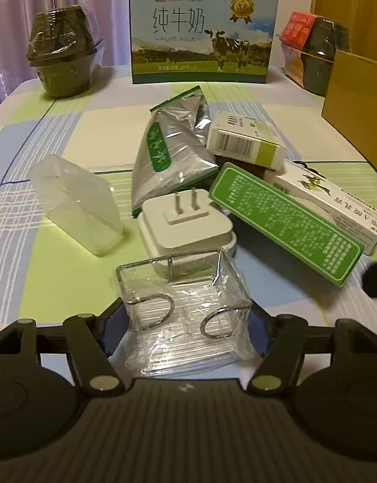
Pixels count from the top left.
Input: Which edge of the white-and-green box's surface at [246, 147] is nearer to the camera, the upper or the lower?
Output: Upper.
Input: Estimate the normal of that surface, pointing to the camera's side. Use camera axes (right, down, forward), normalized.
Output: (-0.15, 0.55, -0.82)
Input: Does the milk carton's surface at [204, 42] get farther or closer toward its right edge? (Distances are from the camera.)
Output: Farther.
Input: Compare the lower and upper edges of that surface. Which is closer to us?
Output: Upper.
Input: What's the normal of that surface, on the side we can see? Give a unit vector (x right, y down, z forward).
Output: (0.17, 0.76, -0.62)
